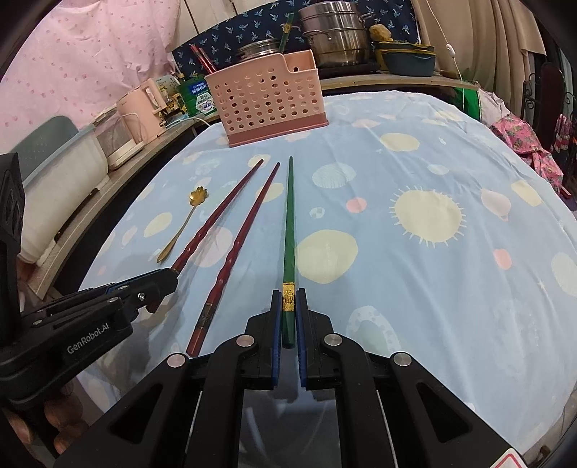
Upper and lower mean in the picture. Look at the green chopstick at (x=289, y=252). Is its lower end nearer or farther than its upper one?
Nearer

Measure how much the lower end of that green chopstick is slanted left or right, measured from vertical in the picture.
Left by 1 degree

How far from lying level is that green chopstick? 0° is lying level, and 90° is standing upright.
4 degrees

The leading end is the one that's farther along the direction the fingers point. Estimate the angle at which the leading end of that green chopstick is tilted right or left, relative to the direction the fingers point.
0 degrees

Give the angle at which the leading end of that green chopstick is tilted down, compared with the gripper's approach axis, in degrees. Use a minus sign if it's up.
-28

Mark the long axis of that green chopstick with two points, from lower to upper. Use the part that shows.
(x=288, y=347) and (x=290, y=156)

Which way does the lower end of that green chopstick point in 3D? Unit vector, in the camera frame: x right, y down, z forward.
[-0.01, 0.65, -0.76]

